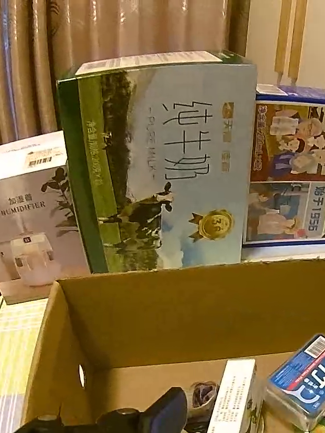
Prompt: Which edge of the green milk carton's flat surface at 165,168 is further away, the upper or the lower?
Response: The lower edge

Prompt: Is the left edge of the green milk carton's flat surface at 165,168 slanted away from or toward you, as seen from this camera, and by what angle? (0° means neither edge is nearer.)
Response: Toward me by 8 degrees

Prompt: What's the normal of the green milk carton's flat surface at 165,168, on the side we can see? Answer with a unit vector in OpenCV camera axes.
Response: [0.13, 0.52, -0.84]

